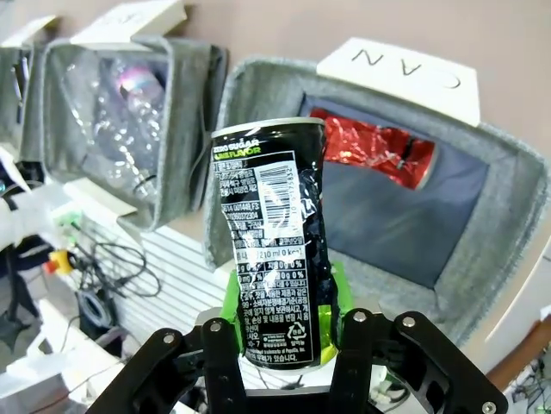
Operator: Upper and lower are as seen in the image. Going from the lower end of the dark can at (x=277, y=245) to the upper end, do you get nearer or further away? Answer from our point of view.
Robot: Nearer
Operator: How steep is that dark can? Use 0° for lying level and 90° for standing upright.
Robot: 6 deg
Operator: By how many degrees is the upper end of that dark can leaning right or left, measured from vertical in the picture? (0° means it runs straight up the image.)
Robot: 10 deg left
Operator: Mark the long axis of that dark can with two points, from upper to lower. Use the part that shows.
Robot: (x=256, y=121) and (x=299, y=369)
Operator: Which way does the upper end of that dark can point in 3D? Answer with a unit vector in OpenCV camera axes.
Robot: (-0.17, -0.98, -0.08)
